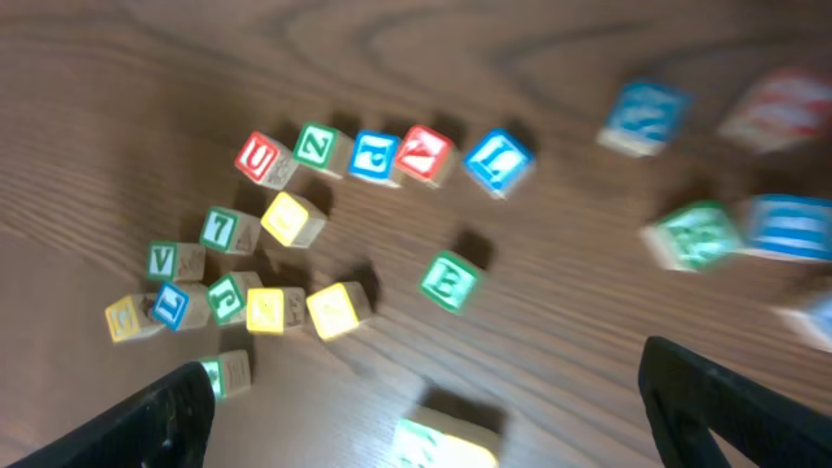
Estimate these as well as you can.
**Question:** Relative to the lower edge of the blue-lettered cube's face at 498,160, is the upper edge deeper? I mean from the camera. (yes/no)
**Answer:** yes

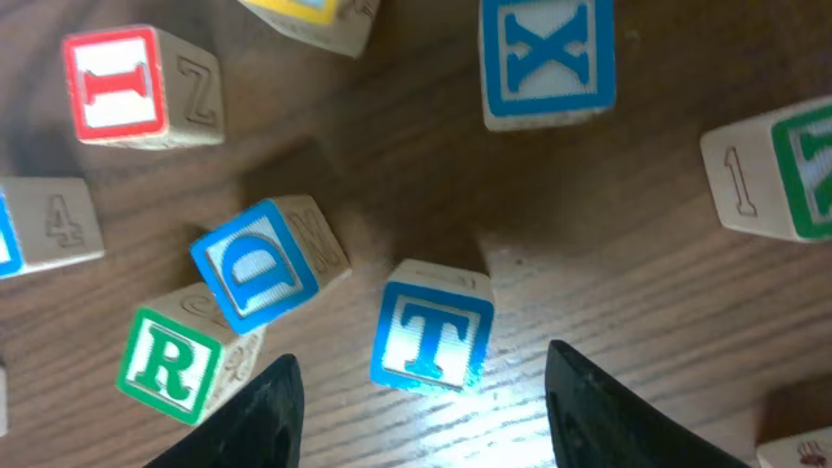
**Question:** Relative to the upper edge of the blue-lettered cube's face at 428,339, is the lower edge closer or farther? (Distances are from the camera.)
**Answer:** farther

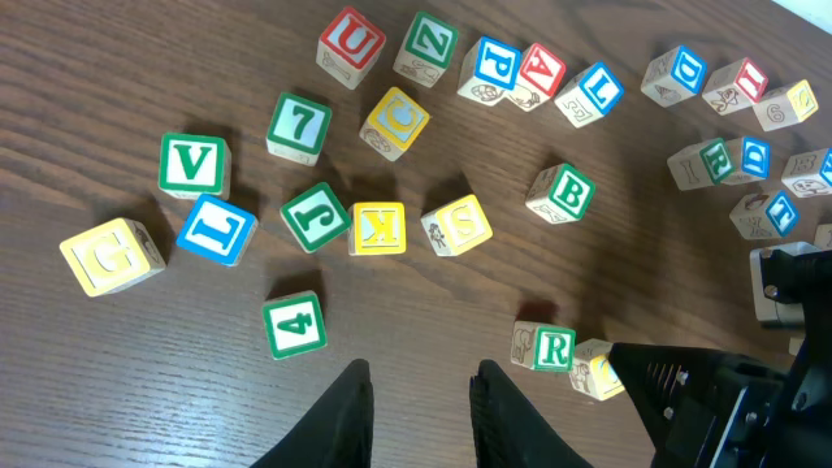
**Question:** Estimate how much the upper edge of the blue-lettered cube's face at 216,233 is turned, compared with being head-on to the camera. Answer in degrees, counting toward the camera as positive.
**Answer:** -4

